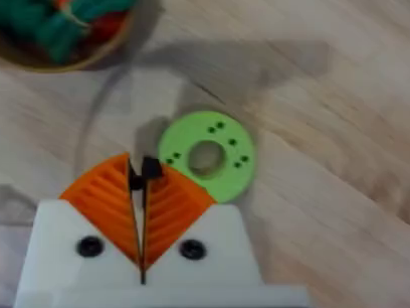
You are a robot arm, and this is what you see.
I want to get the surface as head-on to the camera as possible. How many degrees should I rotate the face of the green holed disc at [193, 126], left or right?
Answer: turn it 5° left
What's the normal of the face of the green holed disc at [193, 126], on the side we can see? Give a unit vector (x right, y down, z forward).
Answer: (0.11, 0.20, -0.97)
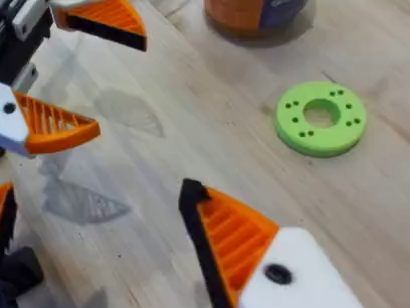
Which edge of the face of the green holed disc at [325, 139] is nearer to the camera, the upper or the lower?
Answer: the lower edge
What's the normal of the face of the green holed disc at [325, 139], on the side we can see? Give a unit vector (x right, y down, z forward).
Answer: (0.06, -0.43, -0.90)
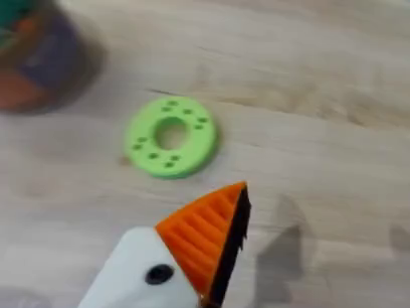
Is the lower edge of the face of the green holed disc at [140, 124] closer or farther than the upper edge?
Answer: closer
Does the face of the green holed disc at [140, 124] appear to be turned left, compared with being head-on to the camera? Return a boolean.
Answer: true
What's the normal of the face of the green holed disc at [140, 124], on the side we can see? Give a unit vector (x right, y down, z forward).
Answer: (-0.21, -0.34, -0.92)
